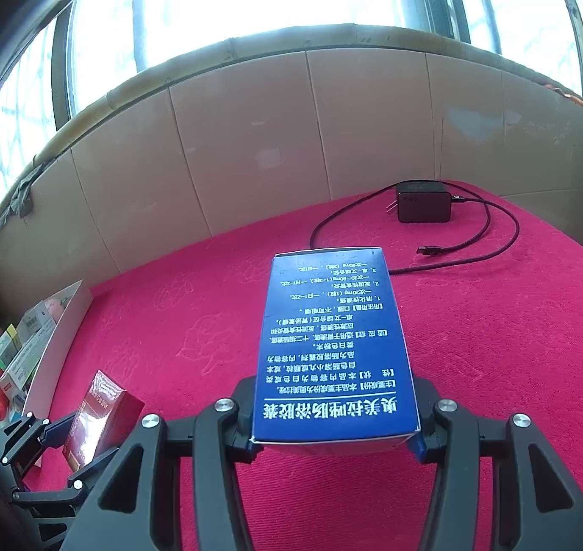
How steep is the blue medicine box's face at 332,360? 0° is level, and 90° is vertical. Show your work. Normal (right, down, forward): (-0.22, -0.67, -0.71)
Up: (-0.25, -0.78, -0.57)
Result: 10°
